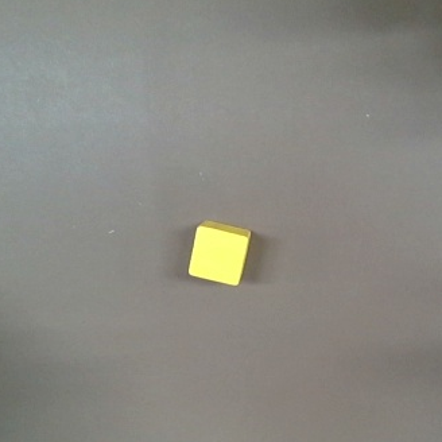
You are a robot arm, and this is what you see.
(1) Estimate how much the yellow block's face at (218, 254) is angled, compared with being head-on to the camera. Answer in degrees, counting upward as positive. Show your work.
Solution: Normal (right, down, forward): (-0.12, 0.10, -0.99)
Result: -9
